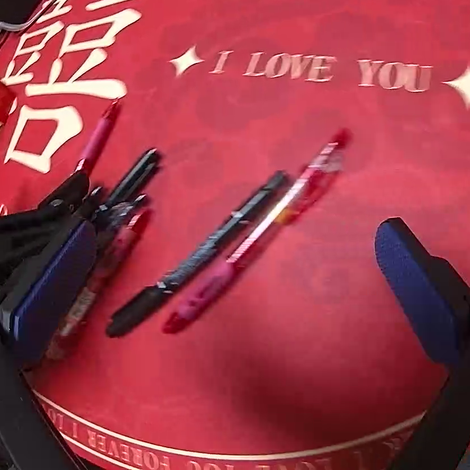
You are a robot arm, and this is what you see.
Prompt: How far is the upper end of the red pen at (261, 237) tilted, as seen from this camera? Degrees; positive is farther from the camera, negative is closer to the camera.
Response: -4

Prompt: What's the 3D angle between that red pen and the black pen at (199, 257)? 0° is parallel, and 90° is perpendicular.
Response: 4 degrees

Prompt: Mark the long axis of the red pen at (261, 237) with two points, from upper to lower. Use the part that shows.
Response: (351, 133) and (164, 332)

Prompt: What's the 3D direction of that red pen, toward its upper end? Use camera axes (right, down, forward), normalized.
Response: (0.68, -0.73, -0.11)

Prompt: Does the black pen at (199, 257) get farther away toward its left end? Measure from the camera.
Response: Yes

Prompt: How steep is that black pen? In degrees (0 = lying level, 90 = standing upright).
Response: 1 degree

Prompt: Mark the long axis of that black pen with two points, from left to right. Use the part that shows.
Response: (108, 335) and (286, 174)

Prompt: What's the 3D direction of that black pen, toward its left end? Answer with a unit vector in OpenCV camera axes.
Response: (-0.71, 0.68, 0.15)

